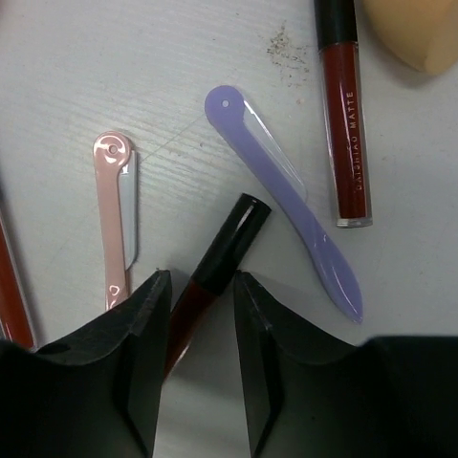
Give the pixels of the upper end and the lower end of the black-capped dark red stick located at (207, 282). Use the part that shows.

(255, 197) and (156, 372)

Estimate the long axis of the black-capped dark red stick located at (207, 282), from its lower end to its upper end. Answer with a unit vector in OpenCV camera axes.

x=0.49, y=-0.87, z=-0.10

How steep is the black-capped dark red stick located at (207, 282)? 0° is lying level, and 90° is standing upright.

2 degrees.

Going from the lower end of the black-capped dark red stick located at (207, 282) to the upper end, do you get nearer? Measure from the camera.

Yes.

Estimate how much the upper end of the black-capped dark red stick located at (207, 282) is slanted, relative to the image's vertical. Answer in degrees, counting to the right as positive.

30

